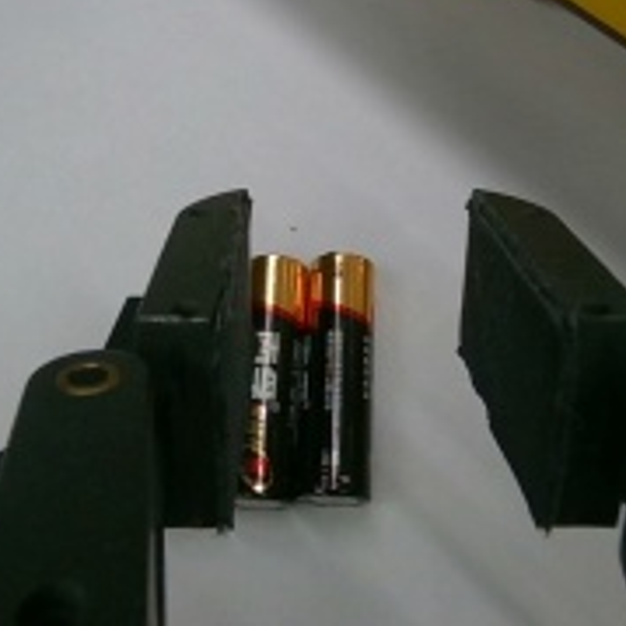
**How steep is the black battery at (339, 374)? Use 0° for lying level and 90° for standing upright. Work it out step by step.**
Ends: upper (346, 254); lower (332, 503)
Axis, lower to upper (right, down, forward): x=0.07, y=-0.92, z=0.37
Up: x=0.04, y=-0.38, z=-0.93
Result: 0 degrees

